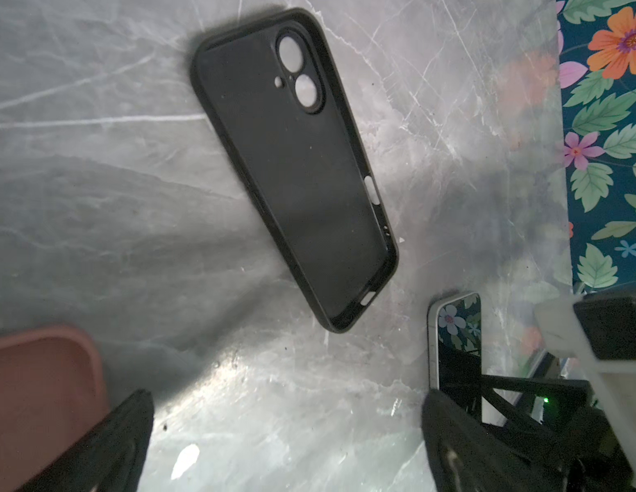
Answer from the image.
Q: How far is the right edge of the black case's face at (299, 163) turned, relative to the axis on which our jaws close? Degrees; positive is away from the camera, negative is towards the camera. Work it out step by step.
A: Normal (right, down, forward): x=0.64, y=0.01, z=-0.77
Line between the fingertips: x=0.99, y=0.00, z=0.12
Result: 33
